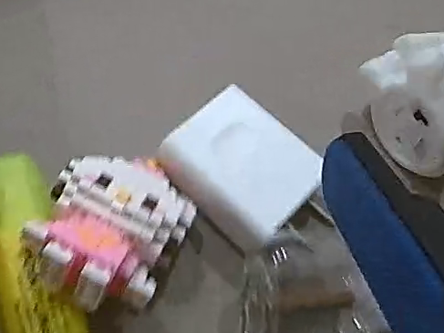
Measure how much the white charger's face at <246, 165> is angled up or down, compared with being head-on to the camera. 29° up.
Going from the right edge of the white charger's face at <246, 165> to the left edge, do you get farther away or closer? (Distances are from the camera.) Closer.
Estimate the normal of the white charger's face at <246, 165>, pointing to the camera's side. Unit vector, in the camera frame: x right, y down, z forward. x=0.21, y=-0.46, z=-0.86
